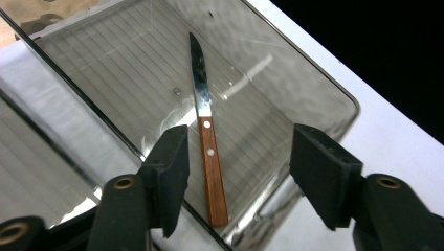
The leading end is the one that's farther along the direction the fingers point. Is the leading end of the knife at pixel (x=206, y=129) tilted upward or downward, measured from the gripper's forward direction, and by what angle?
Upward by 50°.
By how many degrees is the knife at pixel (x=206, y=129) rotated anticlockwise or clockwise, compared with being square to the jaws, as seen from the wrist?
Anticlockwise by 11°.
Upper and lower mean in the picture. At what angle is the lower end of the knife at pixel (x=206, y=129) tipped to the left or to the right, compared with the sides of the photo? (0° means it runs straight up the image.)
To the right by 8°.
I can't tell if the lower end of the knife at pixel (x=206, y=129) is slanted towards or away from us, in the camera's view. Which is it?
Towards us.
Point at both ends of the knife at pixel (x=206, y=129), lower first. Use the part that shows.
(x=220, y=226) and (x=193, y=32)
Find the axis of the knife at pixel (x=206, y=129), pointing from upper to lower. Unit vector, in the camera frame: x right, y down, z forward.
[0.15, 0.91, -0.38]
